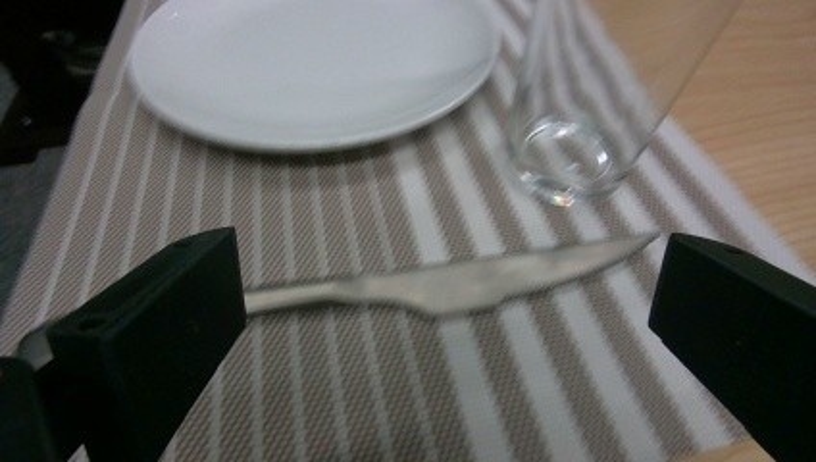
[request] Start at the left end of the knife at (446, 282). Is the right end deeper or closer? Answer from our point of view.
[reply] Deeper.
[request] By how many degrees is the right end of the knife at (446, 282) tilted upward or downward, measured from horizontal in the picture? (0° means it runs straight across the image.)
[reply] 7 degrees upward.
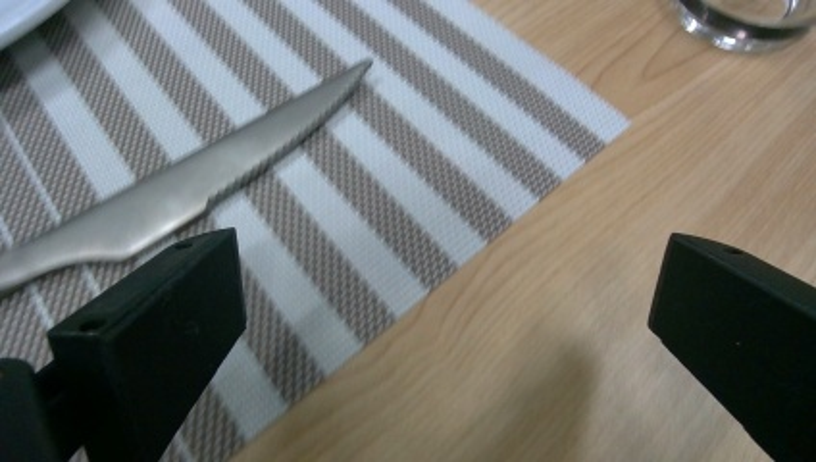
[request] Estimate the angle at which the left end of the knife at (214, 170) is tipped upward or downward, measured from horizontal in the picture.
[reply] 31 degrees downward.
